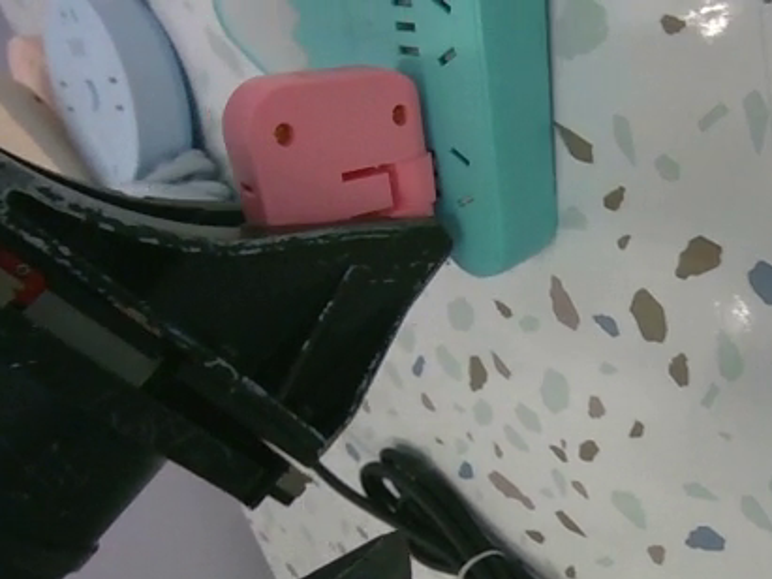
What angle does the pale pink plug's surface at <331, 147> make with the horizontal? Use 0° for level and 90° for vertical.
83°.
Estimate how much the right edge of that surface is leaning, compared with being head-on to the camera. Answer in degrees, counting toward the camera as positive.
-24
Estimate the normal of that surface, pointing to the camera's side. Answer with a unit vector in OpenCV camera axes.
(0.46, 0.21, -0.86)
